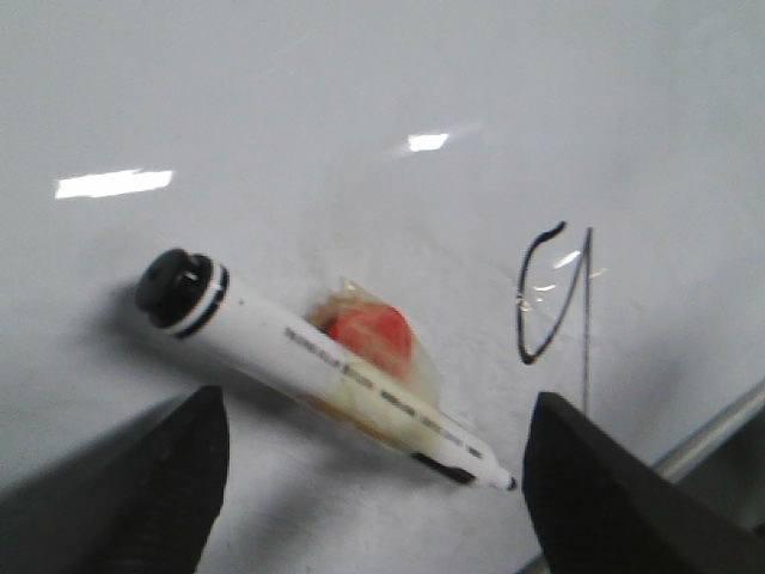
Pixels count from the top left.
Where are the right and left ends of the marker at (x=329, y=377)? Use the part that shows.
(x=515, y=487) and (x=145, y=270)
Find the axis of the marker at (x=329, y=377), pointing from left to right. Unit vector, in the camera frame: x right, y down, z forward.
x=0.58, y=0.47, z=0.66
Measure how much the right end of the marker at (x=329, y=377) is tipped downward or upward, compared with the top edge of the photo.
Down by 30 degrees
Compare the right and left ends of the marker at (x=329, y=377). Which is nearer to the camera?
Left
